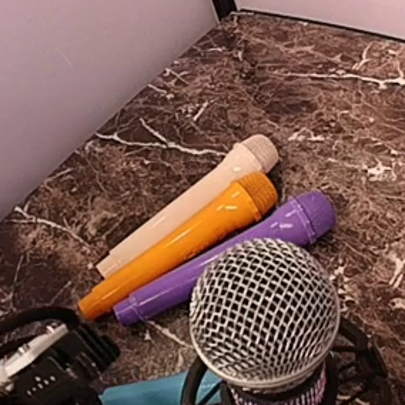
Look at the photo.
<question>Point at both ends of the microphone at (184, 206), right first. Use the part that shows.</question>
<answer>(269, 139) and (99, 271)</answer>
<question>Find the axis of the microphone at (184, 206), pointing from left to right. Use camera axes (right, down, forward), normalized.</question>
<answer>x=0.78, y=-0.61, z=0.10</answer>
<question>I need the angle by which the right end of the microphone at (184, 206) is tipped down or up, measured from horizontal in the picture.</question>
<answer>38° up</answer>
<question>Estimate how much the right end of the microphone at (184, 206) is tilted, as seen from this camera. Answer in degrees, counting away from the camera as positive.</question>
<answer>4</answer>
